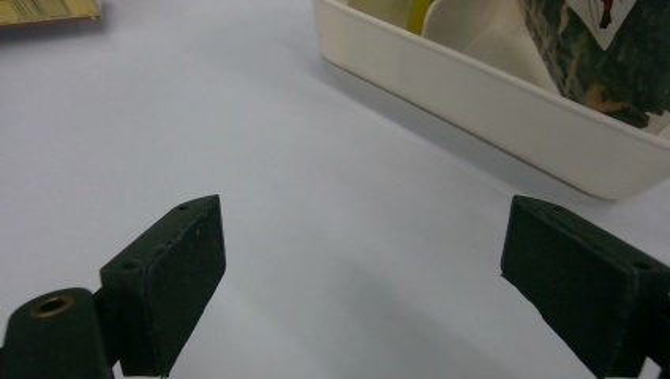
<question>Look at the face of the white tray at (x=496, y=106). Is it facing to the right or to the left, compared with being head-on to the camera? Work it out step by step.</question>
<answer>Normal (right, down, forward): [-0.62, 0.71, -0.34]
Result: To the left</answer>
